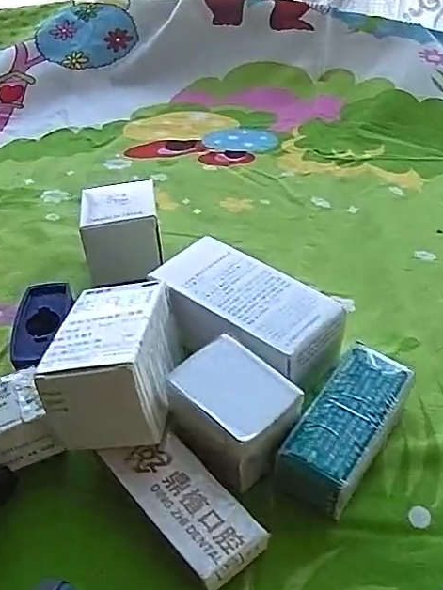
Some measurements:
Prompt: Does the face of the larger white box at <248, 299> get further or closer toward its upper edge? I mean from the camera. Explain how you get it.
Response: Normal (right, down, forward): x=-0.03, y=-0.75, z=-0.66
Result: Further

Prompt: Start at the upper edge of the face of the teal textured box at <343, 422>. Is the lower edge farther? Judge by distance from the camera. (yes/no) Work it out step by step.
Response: Normal (right, down, forward): x=0.00, y=-0.74, z=-0.67
Result: No

